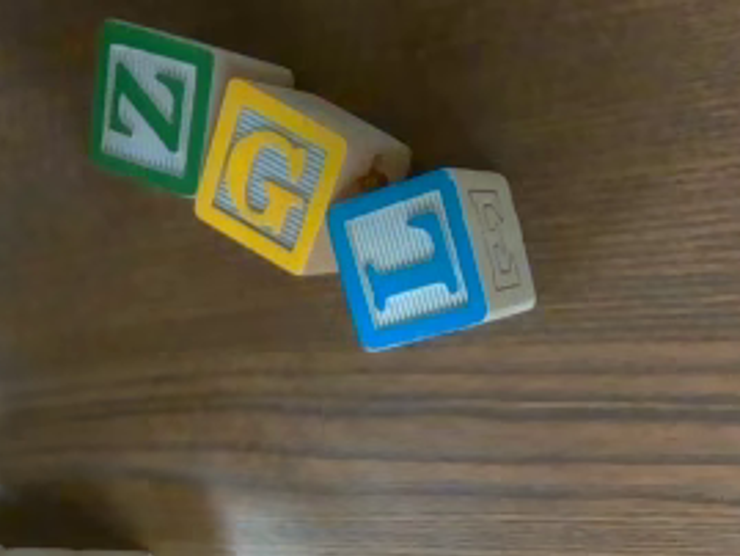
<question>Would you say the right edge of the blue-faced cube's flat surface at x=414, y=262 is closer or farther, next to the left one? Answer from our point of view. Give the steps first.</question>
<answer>Normal (right, down, forward): x=-0.45, y=0.08, z=-0.89
Result: Closer</answer>
